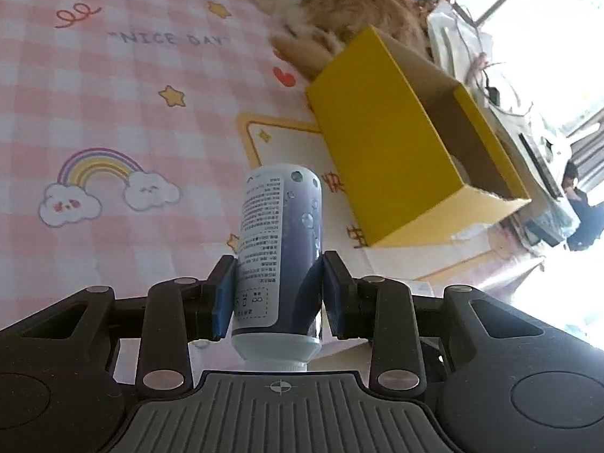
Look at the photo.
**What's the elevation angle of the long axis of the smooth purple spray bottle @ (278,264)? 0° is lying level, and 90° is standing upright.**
9 degrees.

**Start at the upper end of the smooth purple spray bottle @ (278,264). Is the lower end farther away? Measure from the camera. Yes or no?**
No.

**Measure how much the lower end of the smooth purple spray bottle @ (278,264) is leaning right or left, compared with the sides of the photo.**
Left by 5 degrees.

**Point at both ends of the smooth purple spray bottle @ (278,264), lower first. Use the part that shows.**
(270,363) and (286,163)

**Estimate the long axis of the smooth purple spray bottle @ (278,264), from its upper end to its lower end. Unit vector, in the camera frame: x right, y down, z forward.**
x=-0.04, y=0.90, z=-0.44

